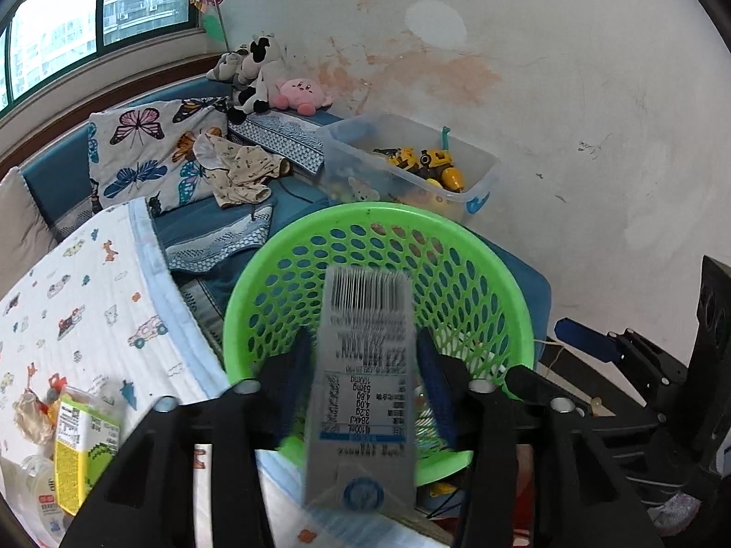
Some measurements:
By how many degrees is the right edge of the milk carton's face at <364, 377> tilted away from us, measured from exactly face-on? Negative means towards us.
5
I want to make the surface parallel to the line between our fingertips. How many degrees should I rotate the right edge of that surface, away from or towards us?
Turn it towards us by 3 degrees.
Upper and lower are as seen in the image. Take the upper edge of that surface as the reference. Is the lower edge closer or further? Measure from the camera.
Closer.
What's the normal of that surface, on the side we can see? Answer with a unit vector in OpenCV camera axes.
[0.09, -0.55, -0.83]
